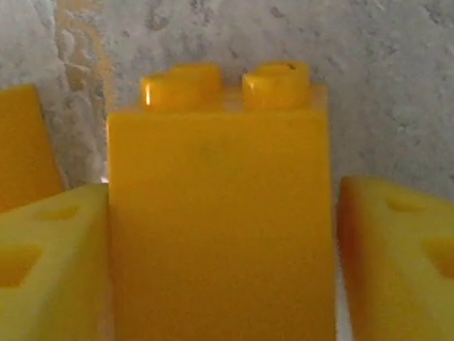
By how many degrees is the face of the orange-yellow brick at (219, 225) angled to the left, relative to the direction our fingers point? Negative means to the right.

6

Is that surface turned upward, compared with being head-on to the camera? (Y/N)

N

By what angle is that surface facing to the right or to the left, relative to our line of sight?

left by 7 degrees

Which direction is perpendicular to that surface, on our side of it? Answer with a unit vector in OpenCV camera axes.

(-0.11, 0.30, -0.95)

